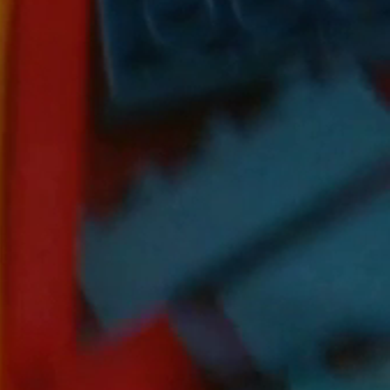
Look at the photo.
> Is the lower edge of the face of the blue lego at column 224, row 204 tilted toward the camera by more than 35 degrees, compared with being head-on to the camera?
No.
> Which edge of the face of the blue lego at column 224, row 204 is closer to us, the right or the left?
Left.
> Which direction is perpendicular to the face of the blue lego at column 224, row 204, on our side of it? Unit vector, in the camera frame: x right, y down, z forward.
[0.24, -0.33, -0.91]
